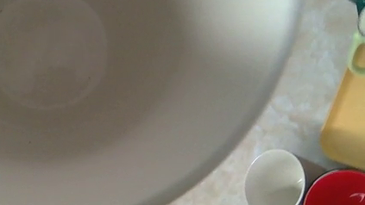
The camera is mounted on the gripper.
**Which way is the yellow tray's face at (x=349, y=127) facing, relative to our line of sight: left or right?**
Left

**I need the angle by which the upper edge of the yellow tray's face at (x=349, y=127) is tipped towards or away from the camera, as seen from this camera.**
Away from the camera by 21 degrees

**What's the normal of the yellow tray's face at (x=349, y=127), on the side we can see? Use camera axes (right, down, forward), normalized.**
(-0.78, -0.34, -0.53)

